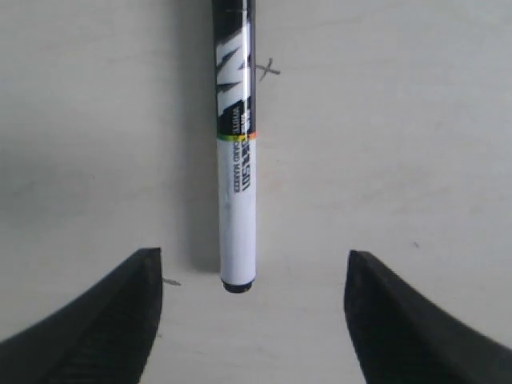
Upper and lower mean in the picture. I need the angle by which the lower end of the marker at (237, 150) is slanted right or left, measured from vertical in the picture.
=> 1 degree right
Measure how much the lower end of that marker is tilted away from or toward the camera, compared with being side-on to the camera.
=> 19 degrees away
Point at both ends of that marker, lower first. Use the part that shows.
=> (240, 293) and (234, 0)
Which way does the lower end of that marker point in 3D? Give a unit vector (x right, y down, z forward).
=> (0.00, 0.92, 0.38)
